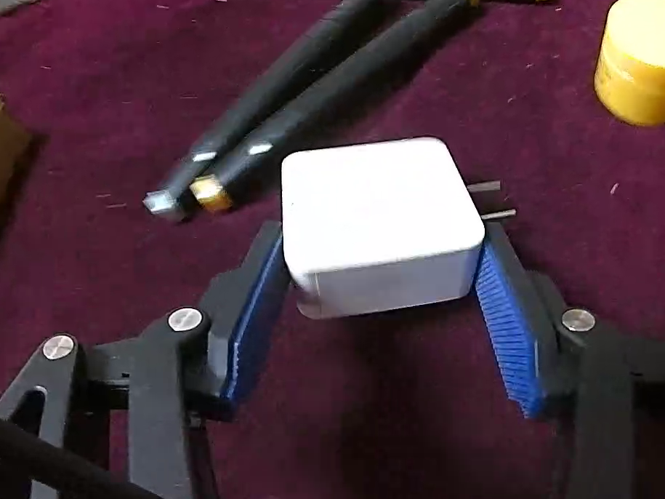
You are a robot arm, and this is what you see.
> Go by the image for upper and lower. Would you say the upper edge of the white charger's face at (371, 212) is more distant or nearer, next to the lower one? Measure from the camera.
more distant
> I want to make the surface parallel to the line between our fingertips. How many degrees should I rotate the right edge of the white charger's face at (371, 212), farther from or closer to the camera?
0°
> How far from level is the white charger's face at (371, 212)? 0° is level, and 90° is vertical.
21°
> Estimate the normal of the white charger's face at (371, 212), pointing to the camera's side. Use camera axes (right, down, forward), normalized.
x=-0.07, y=-0.64, z=-0.77
